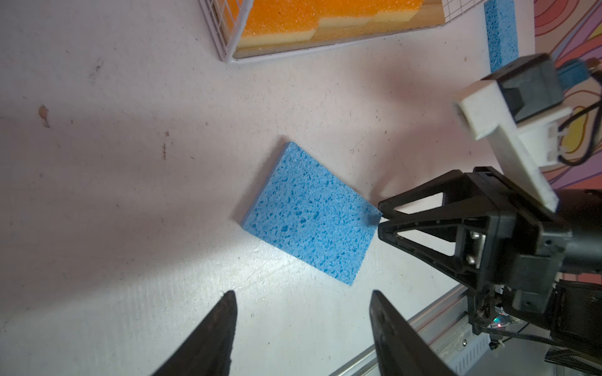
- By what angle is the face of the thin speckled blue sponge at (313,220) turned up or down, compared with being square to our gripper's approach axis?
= 25° up
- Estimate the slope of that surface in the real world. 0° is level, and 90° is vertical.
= 3°
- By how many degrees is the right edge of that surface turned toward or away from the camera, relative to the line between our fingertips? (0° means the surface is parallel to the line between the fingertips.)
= 25° away
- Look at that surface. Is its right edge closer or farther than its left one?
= Farther
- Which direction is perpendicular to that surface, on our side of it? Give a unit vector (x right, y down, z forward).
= (0.43, 0.03, -0.90)
